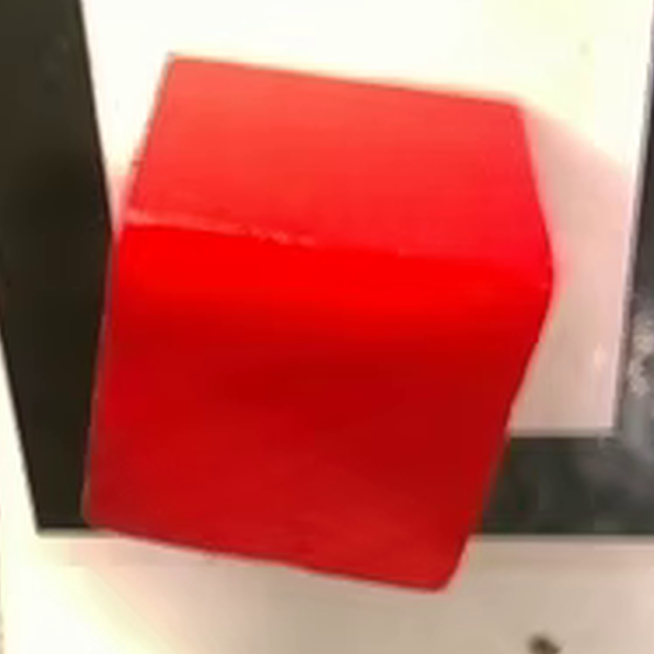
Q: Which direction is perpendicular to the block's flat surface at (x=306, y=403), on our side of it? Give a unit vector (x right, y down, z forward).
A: (-0.03, 0.54, -0.84)
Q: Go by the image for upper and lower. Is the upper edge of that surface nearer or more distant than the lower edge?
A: Nearer.
